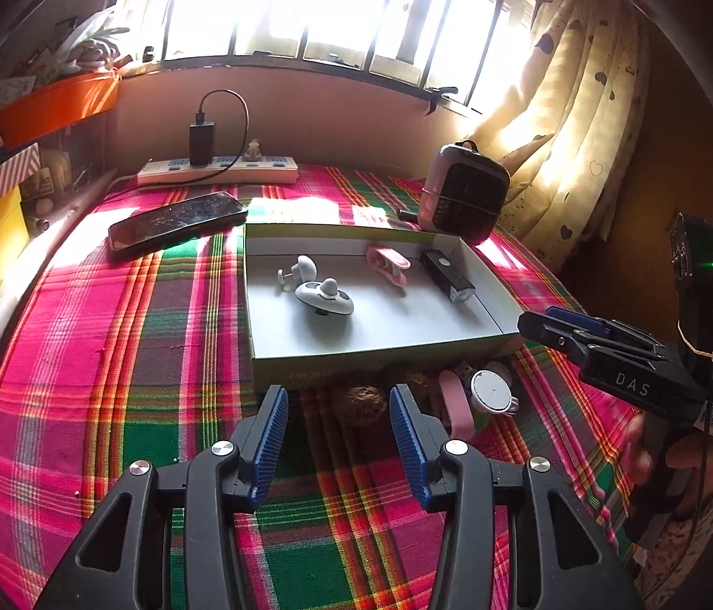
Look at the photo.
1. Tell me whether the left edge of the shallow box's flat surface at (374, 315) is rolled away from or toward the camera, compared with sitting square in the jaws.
Toward
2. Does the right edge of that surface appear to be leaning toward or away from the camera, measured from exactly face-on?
Away
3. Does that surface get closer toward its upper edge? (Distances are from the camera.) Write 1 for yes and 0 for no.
0
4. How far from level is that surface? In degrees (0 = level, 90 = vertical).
1 degree
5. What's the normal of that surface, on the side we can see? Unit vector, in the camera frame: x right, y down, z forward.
[0.25, -0.71, -0.66]
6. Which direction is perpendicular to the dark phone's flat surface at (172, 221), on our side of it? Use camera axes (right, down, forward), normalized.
[0.24, -0.72, -0.65]
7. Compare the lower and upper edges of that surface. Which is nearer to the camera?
The lower edge
